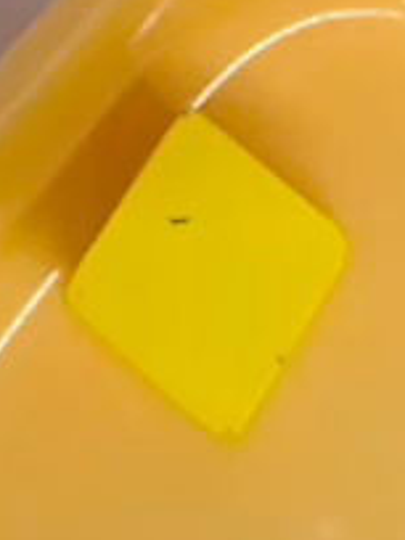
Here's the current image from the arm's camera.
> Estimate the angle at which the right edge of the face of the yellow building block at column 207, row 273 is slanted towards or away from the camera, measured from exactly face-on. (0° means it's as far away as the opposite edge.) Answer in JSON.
{"direction": "none", "degrees": 0}
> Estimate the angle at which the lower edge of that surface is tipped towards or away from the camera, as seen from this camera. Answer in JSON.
{"direction": "none", "degrees": 0}
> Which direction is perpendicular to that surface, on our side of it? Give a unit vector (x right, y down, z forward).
[-0.01, -0.01, -1.00]
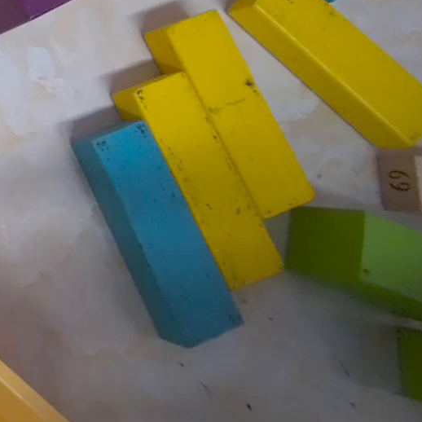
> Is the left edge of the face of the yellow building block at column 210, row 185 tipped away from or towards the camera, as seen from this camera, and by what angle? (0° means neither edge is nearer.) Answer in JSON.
{"direction": "towards", "degrees": 44}
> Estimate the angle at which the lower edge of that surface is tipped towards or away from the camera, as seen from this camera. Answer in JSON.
{"direction": "towards", "degrees": 4}
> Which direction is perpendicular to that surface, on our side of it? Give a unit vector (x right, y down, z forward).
[0.69, -0.02, -0.72]
